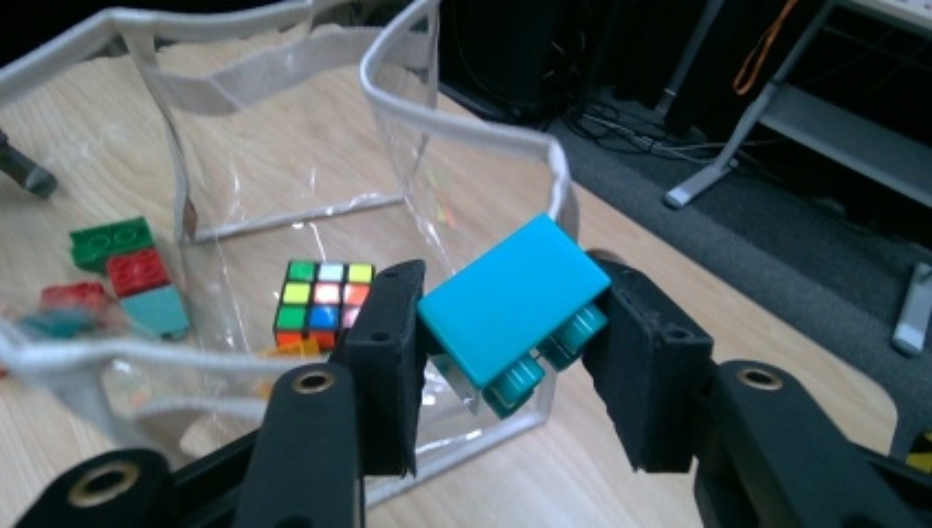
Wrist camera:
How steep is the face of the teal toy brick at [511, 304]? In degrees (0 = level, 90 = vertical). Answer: 21°
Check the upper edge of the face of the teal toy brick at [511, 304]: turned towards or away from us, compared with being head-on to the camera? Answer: away from us
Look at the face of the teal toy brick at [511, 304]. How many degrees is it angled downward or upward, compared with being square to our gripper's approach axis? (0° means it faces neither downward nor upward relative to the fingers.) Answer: 43° upward
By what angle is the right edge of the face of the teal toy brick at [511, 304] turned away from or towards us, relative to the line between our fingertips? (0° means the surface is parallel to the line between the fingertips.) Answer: 2° towards us
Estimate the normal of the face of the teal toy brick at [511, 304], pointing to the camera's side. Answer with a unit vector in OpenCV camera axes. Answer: (-0.02, -0.42, -0.91)
